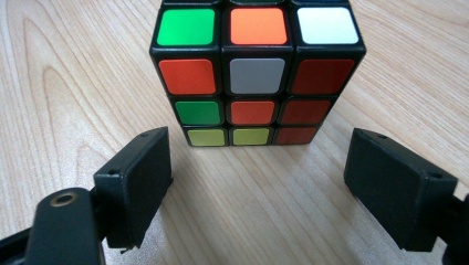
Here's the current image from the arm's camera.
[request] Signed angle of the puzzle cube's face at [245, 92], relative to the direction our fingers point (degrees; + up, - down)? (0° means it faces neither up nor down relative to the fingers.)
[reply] -43
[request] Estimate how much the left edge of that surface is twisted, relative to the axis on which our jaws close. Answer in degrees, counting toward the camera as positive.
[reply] 0
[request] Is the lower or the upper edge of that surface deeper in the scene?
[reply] The lower edge.
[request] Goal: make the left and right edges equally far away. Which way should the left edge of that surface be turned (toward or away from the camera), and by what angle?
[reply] Turn it away from the camera by 3 degrees.
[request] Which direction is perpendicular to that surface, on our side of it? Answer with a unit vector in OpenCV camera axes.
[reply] [0.01, 0.87, -0.49]
